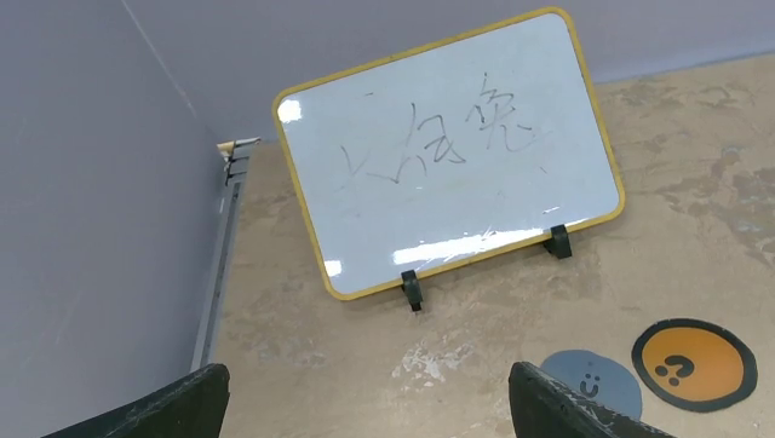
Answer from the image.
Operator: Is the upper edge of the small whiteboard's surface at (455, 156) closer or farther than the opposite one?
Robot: Farther.
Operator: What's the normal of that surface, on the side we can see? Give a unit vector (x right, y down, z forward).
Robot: (-0.04, -0.16, -0.99)
